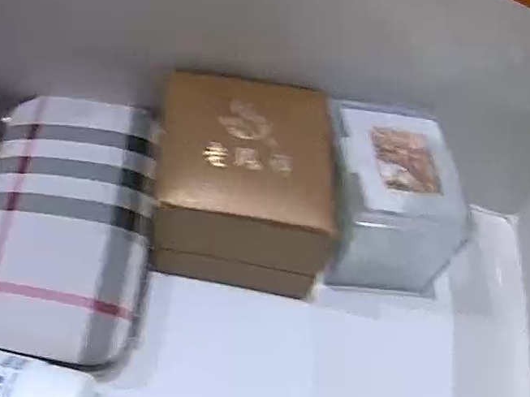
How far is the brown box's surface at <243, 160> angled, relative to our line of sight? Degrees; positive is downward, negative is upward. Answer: -36
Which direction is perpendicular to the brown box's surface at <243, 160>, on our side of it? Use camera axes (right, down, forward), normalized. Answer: x=0.15, y=-0.53, z=-0.83
